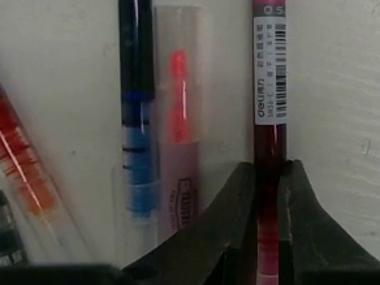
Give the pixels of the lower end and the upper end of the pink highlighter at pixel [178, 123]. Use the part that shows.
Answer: [181, 241] and [175, 6]
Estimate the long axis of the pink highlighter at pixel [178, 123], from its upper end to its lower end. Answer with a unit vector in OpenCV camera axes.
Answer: x=0.03, y=0.98, z=0.18
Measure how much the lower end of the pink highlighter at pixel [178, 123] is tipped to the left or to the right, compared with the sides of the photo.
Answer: 2° to the right
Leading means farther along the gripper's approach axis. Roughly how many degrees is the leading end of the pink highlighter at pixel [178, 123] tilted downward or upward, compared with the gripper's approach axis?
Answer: 47° upward
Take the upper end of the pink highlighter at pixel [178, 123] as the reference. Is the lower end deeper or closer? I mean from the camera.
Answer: deeper
